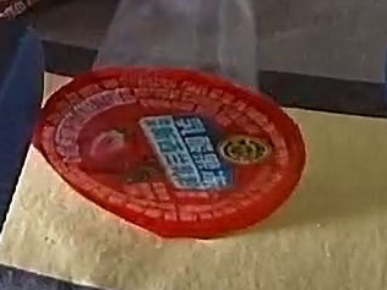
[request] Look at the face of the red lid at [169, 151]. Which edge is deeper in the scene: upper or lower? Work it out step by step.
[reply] Normal (right, down, forward): (0.03, 0.75, -0.66)
Result: Lower.
